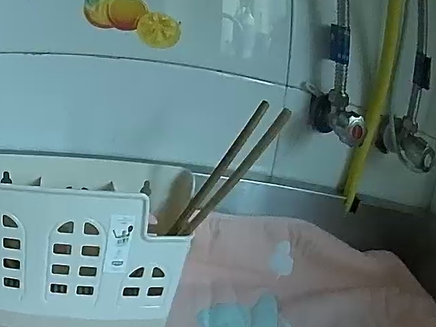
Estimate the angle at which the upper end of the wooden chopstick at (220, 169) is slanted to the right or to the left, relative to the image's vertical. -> to the right by 36°
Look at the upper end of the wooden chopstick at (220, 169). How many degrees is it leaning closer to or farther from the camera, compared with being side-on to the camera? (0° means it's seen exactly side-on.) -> farther from the camera by 7°
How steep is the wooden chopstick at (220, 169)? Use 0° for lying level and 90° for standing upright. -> 55°
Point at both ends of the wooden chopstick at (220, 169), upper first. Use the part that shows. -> (267, 101) and (169, 235)
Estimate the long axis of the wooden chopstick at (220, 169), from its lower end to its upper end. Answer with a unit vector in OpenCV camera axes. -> [0.62, -0.78, 0.12]
